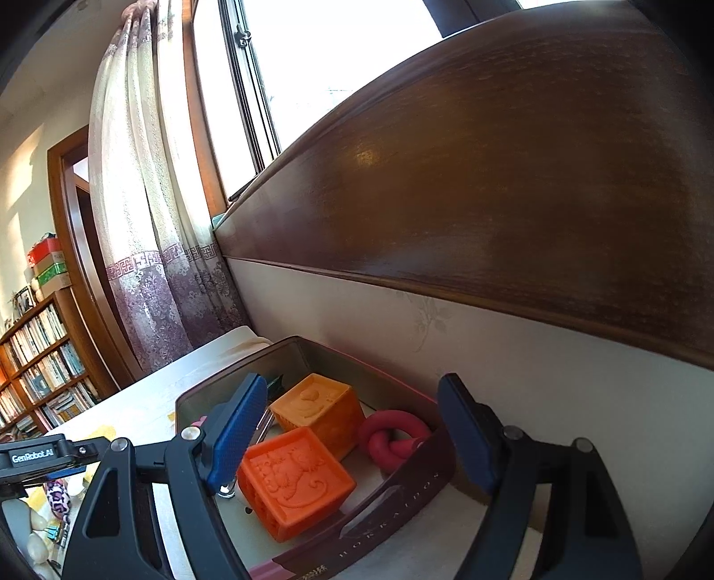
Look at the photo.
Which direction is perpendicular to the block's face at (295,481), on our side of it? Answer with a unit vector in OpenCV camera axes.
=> [0.28, -0.88, -0.38]
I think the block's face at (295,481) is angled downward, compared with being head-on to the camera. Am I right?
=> No.
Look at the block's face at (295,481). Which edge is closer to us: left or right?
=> Left.
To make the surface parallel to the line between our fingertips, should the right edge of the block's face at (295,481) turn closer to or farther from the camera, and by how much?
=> Turn it closer to the camera by 16°.
